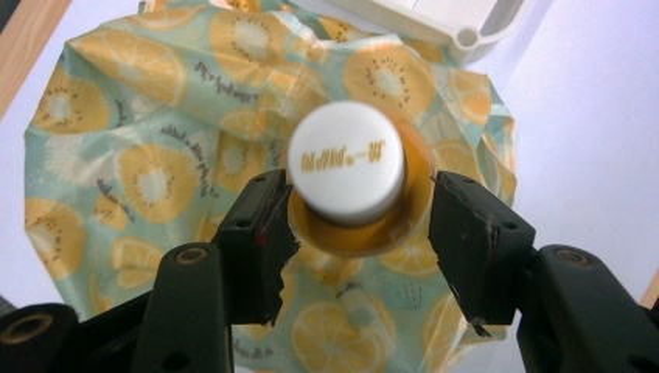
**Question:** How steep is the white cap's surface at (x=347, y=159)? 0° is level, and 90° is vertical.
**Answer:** 6°

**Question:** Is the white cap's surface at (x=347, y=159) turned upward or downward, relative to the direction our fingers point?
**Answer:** Up

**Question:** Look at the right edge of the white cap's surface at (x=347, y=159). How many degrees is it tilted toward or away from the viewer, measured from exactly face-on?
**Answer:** 8° toward

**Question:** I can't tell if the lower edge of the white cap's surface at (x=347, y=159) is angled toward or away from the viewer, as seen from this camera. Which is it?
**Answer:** Toward

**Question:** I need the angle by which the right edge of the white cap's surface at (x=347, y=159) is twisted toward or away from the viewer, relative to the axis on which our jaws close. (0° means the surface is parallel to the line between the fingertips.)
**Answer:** 10° toward

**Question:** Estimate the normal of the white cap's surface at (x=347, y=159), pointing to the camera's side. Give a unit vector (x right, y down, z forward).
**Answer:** (-0.18, -0.16, -0.97)

